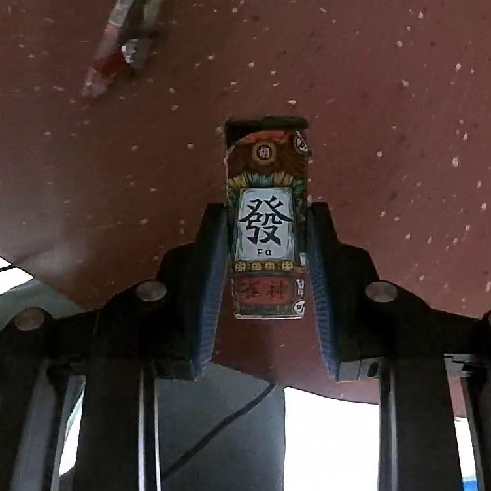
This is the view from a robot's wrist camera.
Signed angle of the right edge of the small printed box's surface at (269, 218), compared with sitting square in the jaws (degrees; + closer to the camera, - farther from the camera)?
-1
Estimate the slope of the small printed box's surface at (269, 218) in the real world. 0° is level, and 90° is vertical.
16°
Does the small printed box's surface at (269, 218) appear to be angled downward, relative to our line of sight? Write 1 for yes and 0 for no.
1
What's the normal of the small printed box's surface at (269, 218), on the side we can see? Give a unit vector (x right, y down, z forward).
(-0.03, 0.29, -0.96)
